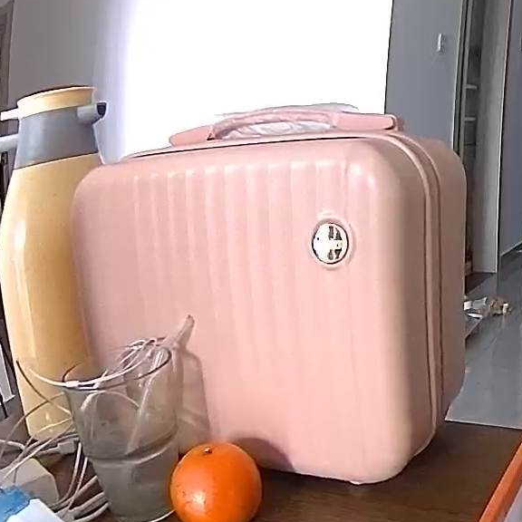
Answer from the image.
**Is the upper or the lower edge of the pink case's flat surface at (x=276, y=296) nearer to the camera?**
Upper

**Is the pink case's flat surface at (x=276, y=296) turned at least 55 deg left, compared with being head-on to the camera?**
No

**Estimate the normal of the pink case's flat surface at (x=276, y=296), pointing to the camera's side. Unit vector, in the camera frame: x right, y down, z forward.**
(-0.53, 0.23, -0.82)

